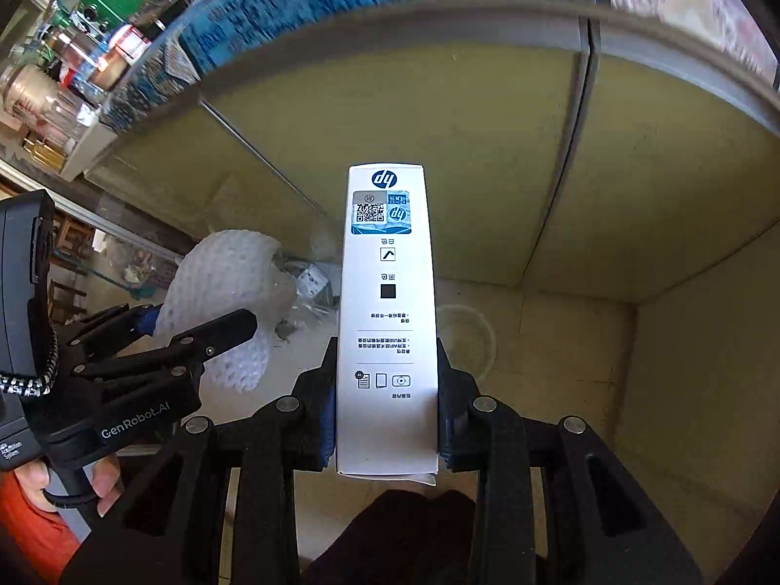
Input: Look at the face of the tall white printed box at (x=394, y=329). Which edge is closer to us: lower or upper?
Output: lower
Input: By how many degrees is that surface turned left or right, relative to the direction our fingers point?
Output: left by 1°
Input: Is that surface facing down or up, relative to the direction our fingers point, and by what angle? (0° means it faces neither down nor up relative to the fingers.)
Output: up by 37°
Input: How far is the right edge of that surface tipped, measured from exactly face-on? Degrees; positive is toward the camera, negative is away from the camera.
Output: -2
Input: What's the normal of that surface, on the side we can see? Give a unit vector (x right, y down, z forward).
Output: x=0.02, y=-0.32, z=-0.95
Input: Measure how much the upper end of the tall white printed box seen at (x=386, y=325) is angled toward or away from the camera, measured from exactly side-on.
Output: away by 17°
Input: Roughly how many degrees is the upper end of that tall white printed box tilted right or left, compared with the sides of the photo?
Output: 0°
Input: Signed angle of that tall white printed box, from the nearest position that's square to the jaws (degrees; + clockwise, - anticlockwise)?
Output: 0
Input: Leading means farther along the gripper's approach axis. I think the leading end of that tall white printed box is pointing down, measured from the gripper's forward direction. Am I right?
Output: no
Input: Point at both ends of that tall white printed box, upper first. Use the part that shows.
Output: (x=384, y=163) and (x=386, y=486)
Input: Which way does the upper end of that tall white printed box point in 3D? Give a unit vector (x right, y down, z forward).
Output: x=-0.01, y=-0.95, z=0.32
